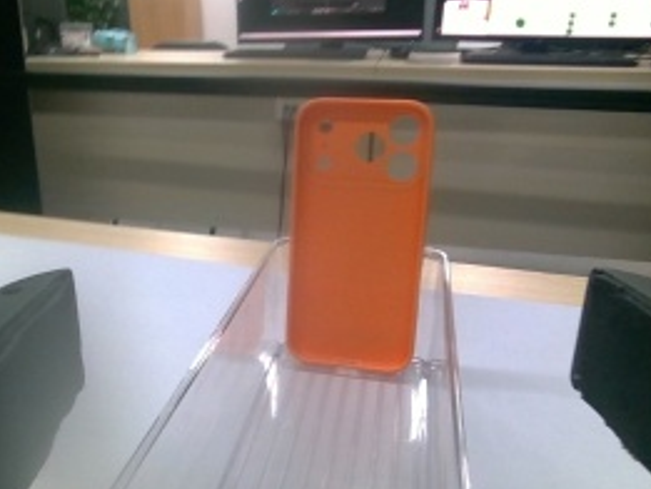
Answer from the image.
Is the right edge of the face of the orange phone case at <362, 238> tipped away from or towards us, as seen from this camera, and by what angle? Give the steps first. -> Normal (right, down, forward): (-0.15, 0.13, -0.98)
Result: 5° towards
